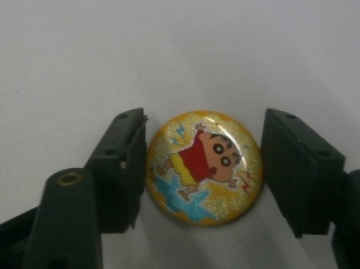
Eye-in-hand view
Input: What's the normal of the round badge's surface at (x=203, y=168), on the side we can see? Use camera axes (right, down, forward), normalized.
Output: x=-0.03, y=-0.35, z=-0.94
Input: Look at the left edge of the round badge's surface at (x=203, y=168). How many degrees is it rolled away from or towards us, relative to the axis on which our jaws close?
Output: 3 degrees away from us.
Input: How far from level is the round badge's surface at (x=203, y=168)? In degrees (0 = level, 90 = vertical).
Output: 3 degrees.
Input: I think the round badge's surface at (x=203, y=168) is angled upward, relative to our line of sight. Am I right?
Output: Yes.
